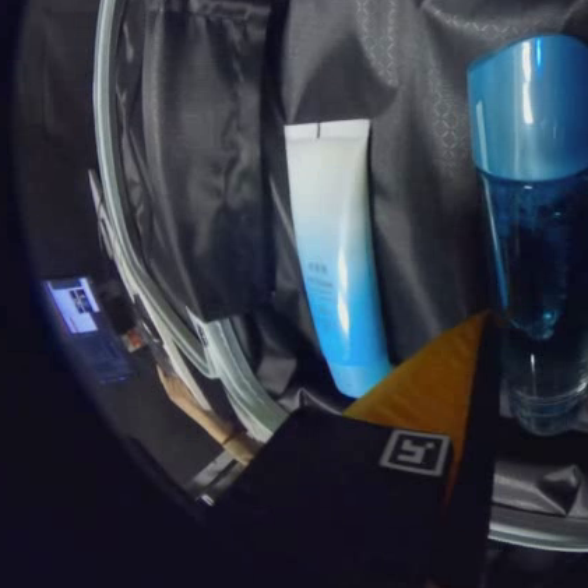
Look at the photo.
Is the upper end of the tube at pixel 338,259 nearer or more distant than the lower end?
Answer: Nearer.
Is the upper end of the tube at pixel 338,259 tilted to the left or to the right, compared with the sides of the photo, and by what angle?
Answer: To the left by 9 degrees.
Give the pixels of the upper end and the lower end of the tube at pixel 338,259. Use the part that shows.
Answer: 326,119 and 369,396
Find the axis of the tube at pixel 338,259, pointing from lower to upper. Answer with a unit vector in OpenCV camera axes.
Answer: (-0.13, -0.93, -0.33)
